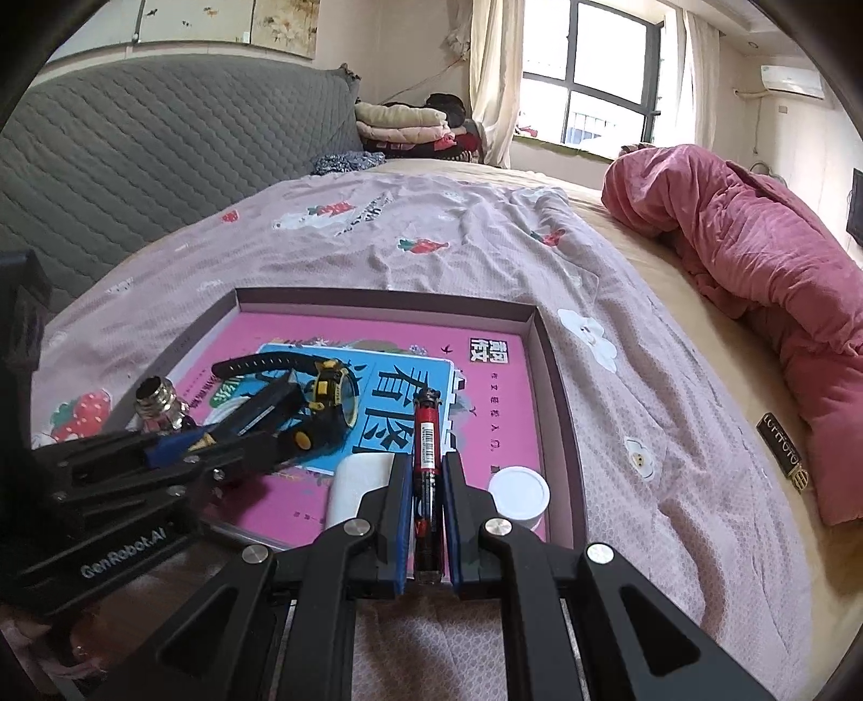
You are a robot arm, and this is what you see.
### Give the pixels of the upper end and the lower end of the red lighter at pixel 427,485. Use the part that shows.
428,387 and 427,583

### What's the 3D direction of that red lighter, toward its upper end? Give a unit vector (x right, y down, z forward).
(0.00, -0.73, 0.68)

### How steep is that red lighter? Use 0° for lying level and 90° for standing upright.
8°

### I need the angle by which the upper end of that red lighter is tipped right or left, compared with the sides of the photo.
0°

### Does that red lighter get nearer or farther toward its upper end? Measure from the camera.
farther

